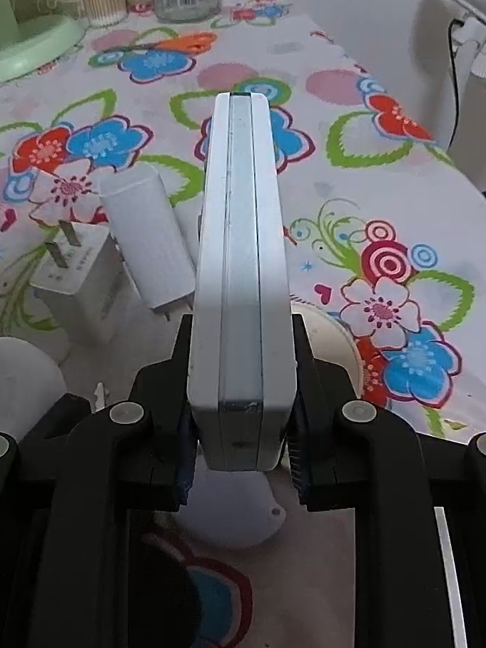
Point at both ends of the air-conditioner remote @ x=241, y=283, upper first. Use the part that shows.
x=242, y=93 and x=240, y=472
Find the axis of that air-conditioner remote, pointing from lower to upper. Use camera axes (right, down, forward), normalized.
[0.00, -0.84, 0.54]
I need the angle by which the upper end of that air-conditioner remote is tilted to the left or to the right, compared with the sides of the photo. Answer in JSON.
{"direction": "none", "degrees": 0}
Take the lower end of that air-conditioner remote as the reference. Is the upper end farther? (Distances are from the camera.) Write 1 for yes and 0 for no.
1
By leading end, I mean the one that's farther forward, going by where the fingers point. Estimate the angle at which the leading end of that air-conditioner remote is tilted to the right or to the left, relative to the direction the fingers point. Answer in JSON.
{"direction": "none", "degrees": 0}
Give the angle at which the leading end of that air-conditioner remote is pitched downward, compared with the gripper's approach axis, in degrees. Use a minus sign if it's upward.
-28
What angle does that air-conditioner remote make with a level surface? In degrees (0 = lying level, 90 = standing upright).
2°
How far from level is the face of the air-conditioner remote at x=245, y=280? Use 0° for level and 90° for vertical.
5°
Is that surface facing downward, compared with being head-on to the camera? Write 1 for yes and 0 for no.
0
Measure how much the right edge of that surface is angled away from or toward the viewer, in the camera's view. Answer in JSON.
{"direction": "none", "degrees": 0}
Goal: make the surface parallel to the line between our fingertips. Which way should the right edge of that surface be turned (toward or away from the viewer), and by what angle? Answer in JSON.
{"turn": "away", "degrees": 1}
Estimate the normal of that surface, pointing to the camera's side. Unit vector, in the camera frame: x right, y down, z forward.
[-0.01, -0.56, -0.83]
